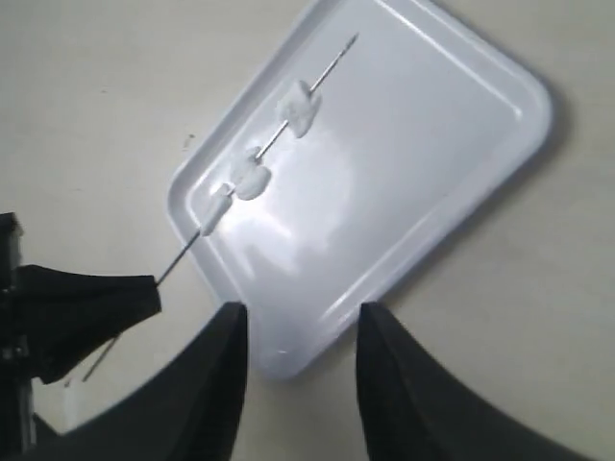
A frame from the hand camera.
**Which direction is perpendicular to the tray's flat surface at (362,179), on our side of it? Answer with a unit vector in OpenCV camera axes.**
(-0.52, -0.12, -0.84)

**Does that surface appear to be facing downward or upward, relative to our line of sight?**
up

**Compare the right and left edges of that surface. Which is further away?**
left

